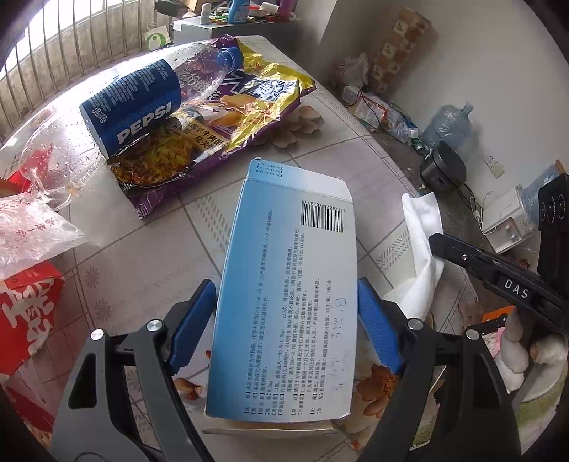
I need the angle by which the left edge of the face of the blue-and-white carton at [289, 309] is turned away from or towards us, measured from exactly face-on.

14° towards

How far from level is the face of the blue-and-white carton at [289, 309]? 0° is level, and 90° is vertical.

1°

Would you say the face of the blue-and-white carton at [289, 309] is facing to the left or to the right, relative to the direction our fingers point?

right

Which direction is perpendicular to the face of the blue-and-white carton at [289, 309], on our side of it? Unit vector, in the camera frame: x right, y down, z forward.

[0.22, -0.43, -0.87]

